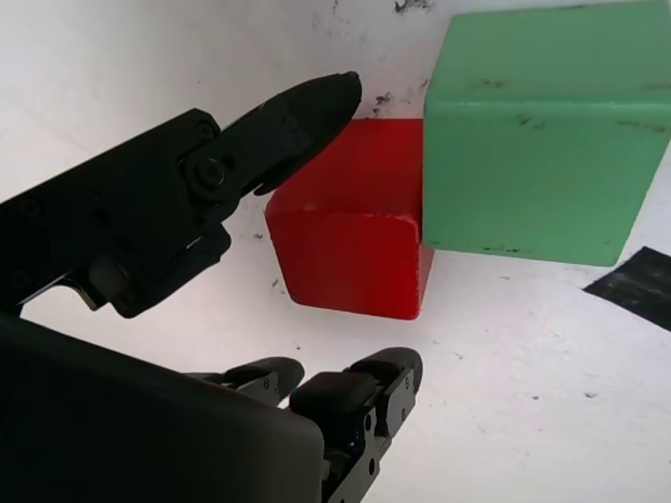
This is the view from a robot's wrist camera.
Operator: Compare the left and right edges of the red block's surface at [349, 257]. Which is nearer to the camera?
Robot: right
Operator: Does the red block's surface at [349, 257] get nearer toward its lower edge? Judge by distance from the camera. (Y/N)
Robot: N
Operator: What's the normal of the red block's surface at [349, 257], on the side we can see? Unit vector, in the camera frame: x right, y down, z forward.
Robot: x=-0.28, y=0.67, z=-0.69
